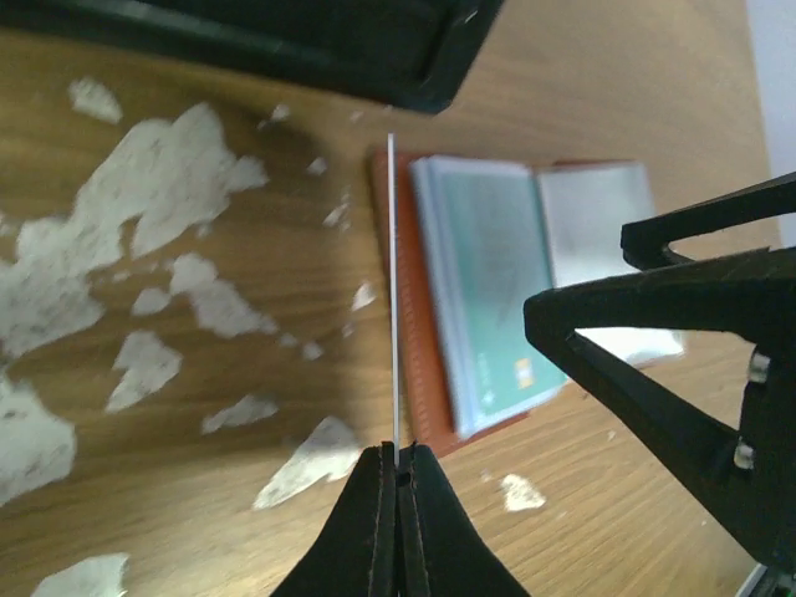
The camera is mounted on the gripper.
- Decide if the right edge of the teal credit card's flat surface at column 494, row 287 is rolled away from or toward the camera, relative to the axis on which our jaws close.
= away from the camera
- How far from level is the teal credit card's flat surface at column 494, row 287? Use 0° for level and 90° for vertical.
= 1 degree
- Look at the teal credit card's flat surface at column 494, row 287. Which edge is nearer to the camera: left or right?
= the left edge
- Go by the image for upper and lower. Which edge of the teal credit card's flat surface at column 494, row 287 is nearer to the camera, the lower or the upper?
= the lower edge
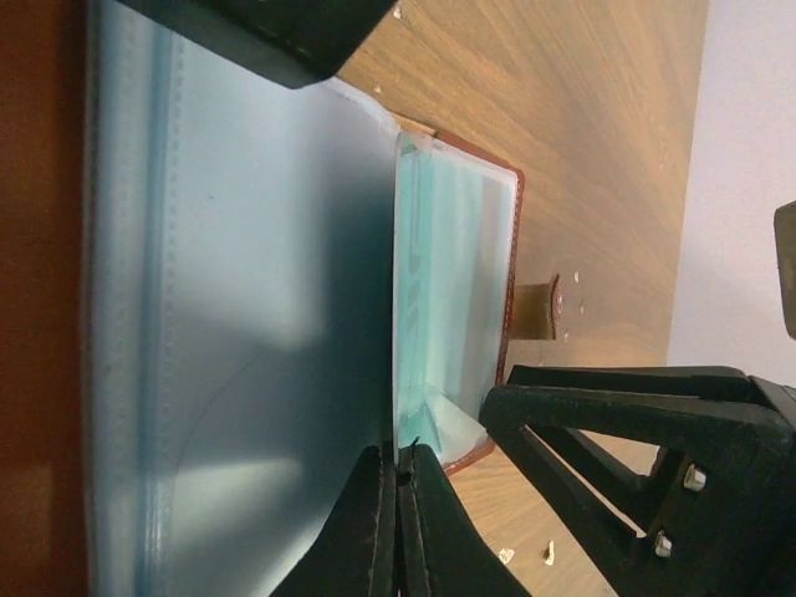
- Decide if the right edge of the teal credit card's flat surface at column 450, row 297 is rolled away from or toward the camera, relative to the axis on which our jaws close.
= away from the camera
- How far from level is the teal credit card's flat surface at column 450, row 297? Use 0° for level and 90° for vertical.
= 2 degrees
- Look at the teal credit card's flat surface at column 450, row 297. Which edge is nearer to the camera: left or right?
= the left edge
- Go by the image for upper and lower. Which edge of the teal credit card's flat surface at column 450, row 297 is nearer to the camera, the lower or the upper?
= the upper edge
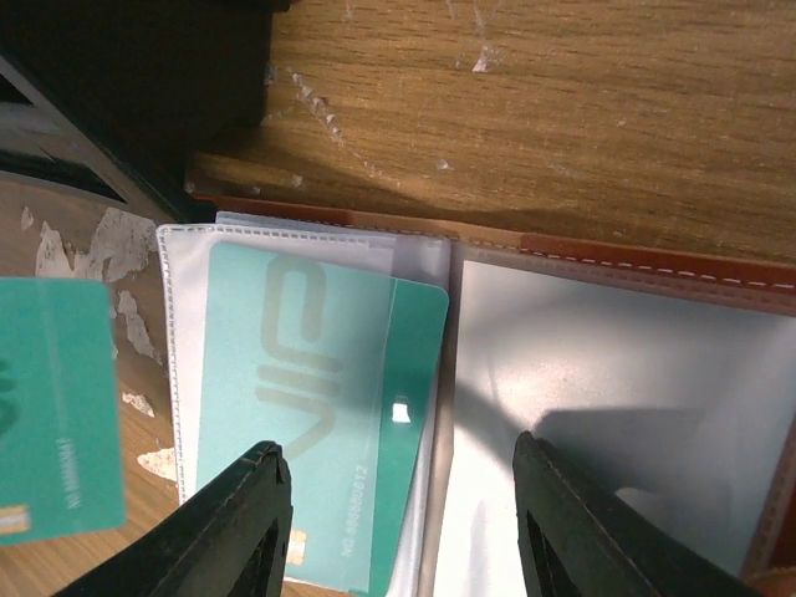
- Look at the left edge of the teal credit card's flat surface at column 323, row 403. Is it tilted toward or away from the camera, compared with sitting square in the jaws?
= away from the camera
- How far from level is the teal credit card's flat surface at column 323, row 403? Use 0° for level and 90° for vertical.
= 17 degrees
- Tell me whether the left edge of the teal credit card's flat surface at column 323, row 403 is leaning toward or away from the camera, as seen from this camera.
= away from the camera
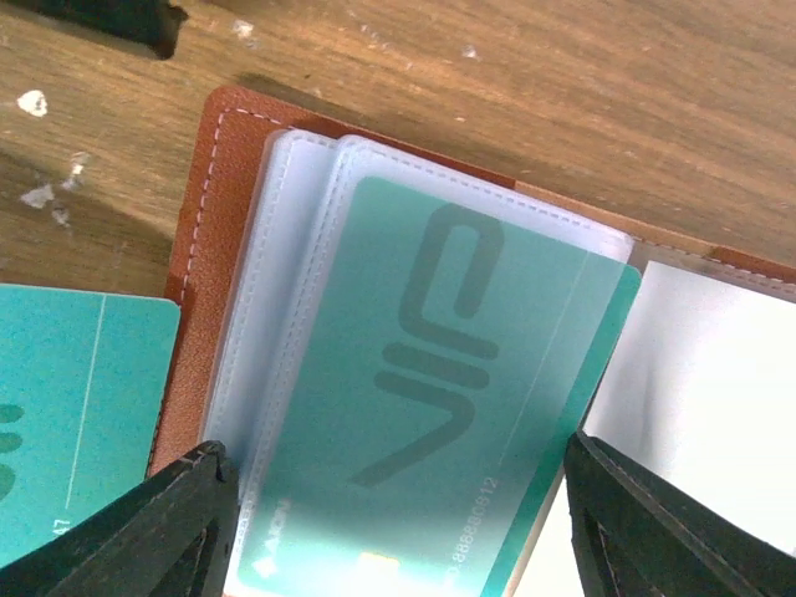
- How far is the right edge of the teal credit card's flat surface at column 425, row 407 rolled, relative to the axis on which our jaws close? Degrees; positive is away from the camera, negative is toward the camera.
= 4
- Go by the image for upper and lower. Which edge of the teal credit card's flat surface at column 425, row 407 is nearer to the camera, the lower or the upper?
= the upper edge
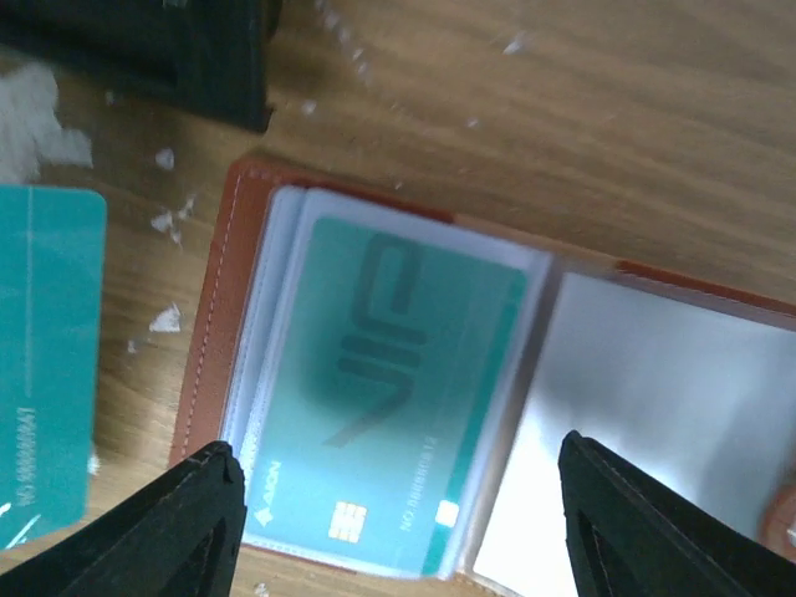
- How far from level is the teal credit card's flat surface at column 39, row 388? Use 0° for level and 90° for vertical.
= 53 degrees
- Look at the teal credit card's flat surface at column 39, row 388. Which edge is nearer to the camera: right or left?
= the left edge
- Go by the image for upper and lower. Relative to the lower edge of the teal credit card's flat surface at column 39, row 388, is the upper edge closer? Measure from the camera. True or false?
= true
